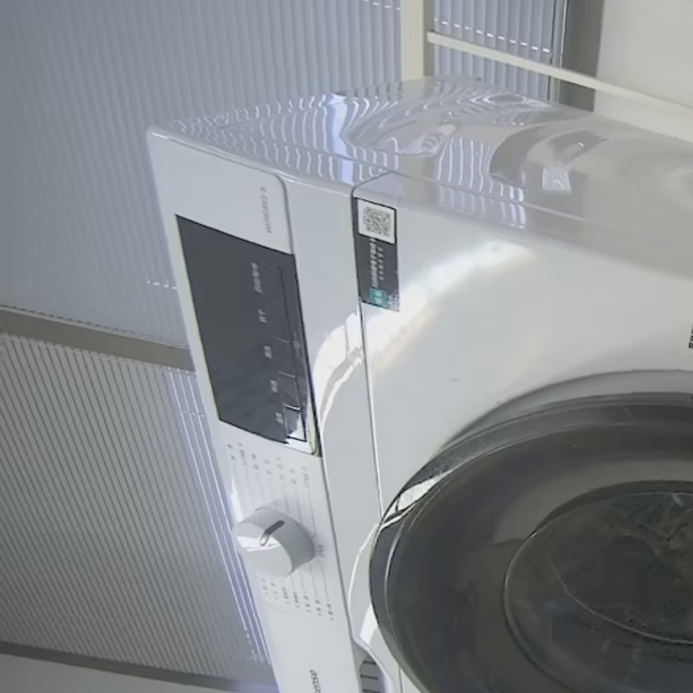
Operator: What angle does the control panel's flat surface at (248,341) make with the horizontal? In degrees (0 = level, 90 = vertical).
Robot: 82°.
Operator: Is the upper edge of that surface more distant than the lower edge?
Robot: No.
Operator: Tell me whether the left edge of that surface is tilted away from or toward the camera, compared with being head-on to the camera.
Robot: Away.
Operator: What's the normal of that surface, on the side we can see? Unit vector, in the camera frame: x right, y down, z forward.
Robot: (-0.61, 0.40, -0.69)
